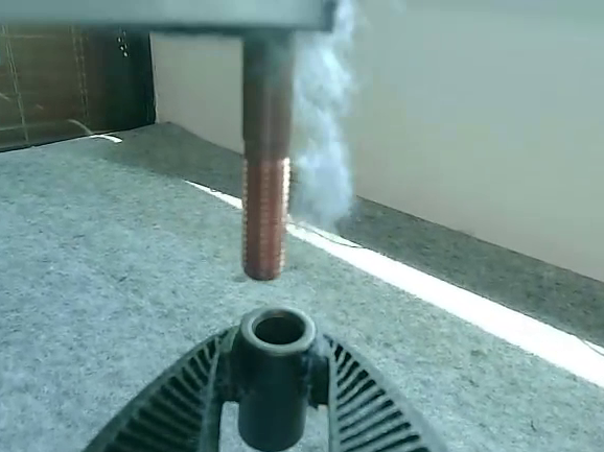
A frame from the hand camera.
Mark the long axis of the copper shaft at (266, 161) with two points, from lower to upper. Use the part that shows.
(259, 279) and (274, 31)
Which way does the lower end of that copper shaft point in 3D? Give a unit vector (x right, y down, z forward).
x=-0.09, y=0.93, z=0.35
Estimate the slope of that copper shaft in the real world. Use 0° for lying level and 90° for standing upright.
84°
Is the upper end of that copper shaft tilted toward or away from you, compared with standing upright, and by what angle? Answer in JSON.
{"direction": "away", "degrees": 6}
